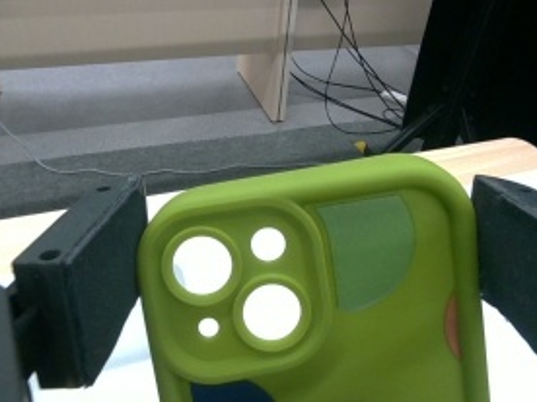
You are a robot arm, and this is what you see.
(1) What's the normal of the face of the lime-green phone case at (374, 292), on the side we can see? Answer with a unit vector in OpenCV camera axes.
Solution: x=0.00, y=0.18, z=-0.98
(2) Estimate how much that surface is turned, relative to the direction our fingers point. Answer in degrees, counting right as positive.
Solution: 1
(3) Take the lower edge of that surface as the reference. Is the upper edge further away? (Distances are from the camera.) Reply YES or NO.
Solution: NO
